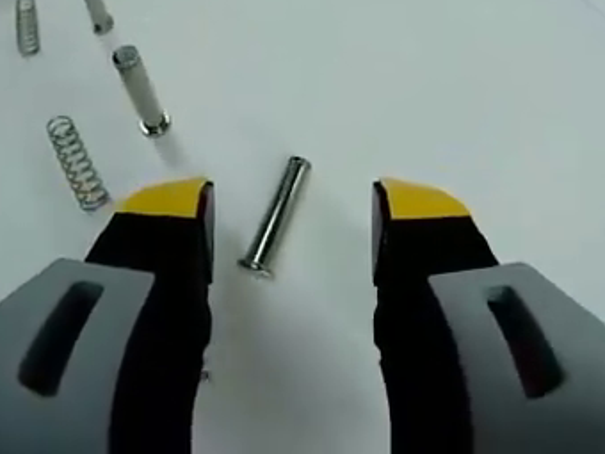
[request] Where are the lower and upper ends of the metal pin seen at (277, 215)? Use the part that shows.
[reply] (251, 272) and (301, 157)
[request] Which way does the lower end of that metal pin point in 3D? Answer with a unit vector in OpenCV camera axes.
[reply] (-0.34, 0.91, -0.22)
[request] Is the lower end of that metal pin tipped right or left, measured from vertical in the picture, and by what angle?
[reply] Left by 23 deg.
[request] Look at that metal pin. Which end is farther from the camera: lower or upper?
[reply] The upper end.
